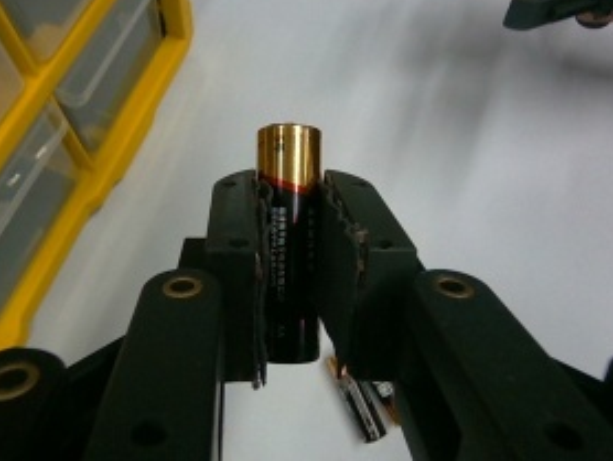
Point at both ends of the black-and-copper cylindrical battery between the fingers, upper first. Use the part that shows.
(291, 124) and (290, 362)
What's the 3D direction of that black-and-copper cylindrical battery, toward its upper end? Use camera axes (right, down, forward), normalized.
(0.01, -0.99, -0.17)
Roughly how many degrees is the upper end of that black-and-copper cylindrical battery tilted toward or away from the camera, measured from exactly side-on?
12° toward.
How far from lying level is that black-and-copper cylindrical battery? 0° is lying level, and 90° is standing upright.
30°.
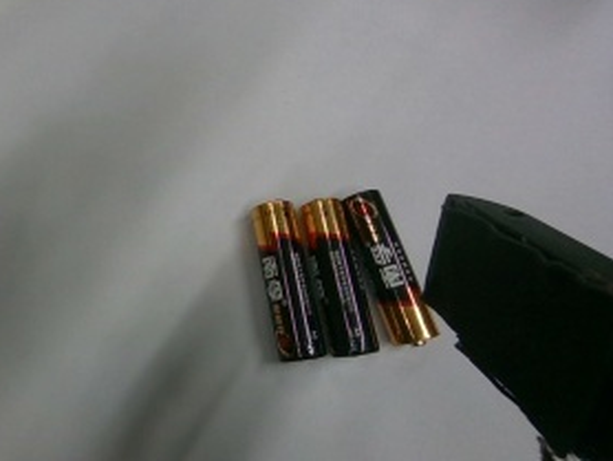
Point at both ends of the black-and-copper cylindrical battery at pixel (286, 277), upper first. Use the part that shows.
(270, 202) and (303, 358)
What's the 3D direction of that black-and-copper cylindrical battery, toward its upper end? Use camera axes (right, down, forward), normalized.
(-0.21, -0.96, 0.20)
